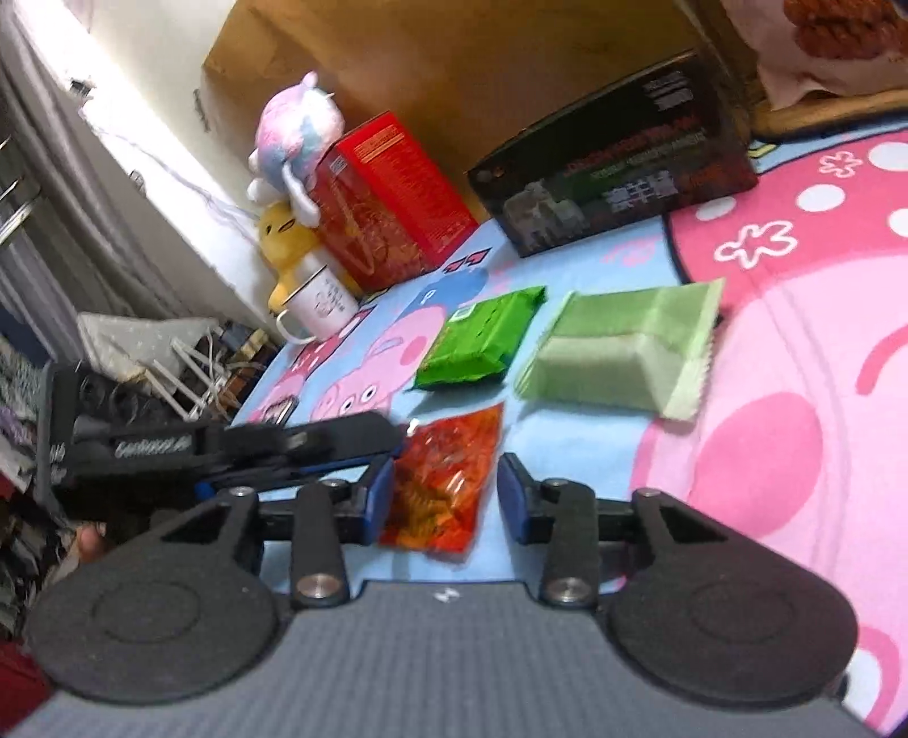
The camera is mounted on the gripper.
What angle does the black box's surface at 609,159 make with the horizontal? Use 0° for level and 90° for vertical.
87°
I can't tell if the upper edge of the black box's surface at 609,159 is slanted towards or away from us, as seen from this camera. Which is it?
towards
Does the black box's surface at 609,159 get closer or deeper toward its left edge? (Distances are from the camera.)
deeper
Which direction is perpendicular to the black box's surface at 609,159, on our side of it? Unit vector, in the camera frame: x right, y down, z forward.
[-0.54, 0.69, -0.48]
